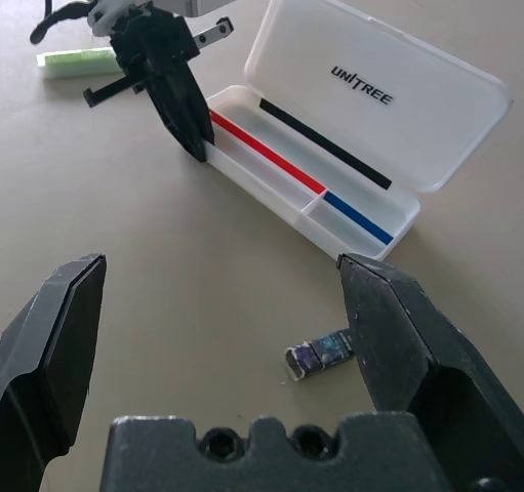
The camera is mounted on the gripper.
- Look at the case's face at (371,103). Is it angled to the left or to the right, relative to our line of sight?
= left
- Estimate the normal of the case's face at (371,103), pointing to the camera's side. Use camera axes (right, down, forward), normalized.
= (-0.51, 0.37, -0.78)
